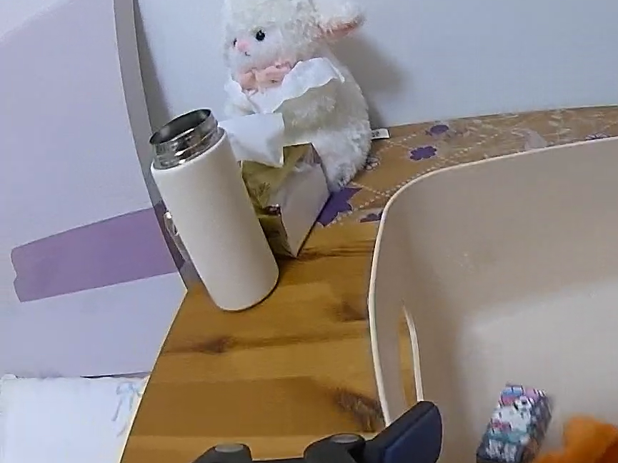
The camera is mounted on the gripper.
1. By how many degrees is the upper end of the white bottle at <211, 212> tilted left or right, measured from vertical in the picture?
23 degrees left
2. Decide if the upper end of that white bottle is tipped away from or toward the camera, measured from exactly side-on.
toward
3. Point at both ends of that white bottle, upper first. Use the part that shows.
<176, 118> and <253, 304>
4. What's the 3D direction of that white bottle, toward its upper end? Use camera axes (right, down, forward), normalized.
[-0.29, -0.79, -0.54]
